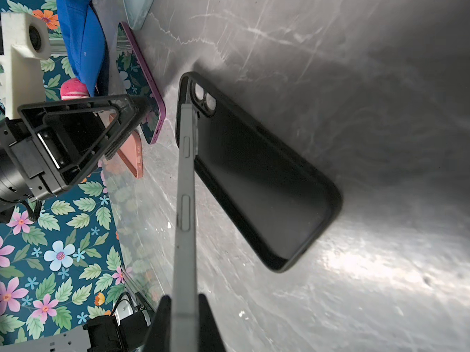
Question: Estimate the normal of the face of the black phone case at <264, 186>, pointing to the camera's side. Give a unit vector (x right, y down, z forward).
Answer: (-0.74, 0.25, -0.63)

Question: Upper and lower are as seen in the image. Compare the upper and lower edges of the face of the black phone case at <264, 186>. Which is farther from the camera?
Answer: Lower

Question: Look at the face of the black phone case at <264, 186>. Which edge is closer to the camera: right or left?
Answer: Right

